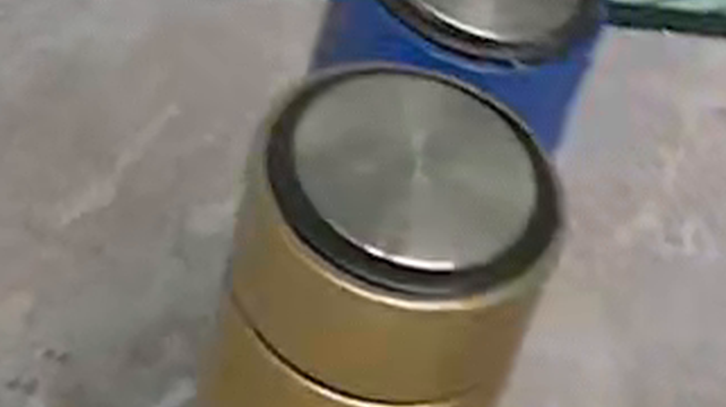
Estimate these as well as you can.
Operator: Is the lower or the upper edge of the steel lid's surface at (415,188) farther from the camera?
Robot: Upper
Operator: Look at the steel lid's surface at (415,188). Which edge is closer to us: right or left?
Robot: Left
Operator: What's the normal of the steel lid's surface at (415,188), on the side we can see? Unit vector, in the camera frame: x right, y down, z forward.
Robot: [0.16, -0.60, -0.78]
